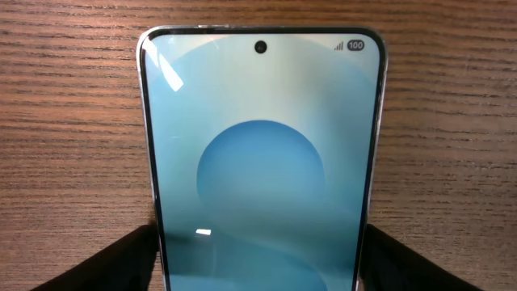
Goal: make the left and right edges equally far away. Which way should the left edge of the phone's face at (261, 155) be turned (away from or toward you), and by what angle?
turn it 2 degrees away from me
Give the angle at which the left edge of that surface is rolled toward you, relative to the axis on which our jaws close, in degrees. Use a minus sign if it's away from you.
1
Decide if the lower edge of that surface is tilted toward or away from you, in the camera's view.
away from me
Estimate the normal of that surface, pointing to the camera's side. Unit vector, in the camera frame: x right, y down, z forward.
(0.02, 0.25, -0.97)
